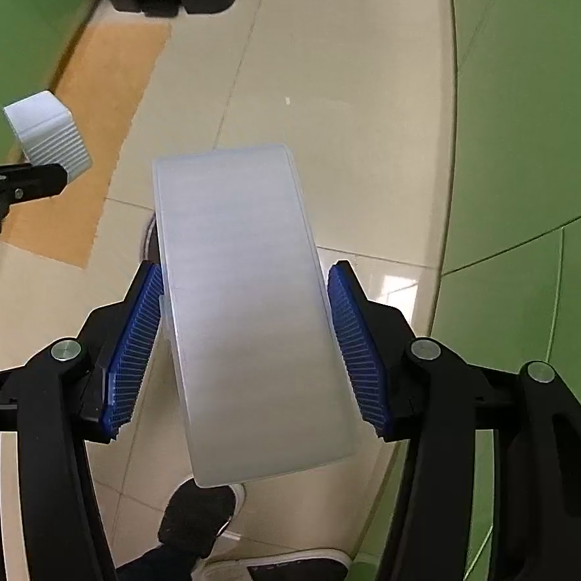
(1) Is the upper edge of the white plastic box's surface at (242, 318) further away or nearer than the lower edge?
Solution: Further away.
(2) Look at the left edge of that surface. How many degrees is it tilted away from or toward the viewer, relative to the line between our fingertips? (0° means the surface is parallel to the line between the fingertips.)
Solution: 0°.
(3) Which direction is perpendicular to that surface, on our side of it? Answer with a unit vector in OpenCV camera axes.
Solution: (0.10, -0.27, -0.96)
